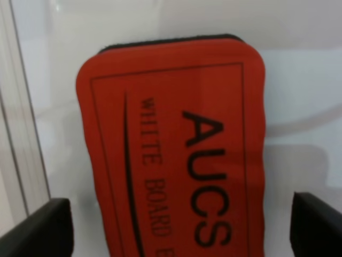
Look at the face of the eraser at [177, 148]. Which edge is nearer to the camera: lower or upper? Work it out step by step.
Normal (right, down, forward): x=-0.03, y=0.32, z=-0.95
Result: the upper edge
